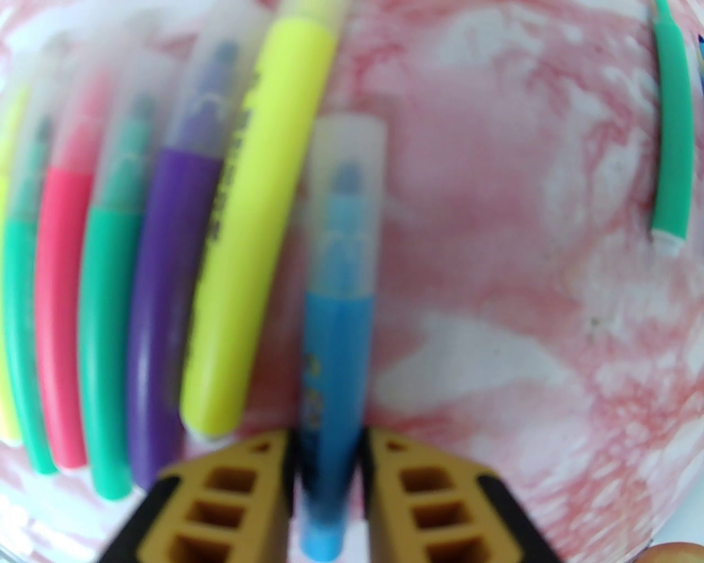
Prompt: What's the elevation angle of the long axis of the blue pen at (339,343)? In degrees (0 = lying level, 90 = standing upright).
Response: 4°.

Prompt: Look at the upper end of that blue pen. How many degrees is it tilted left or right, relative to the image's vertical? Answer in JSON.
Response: {"direction": "right", "degrees": 4}

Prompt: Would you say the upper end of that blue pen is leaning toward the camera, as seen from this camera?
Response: Yes.

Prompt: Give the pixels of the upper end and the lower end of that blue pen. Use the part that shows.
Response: (354,114) and (320,561)

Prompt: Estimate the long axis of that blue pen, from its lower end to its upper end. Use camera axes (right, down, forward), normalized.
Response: (0.07, -0.98, -0.16)

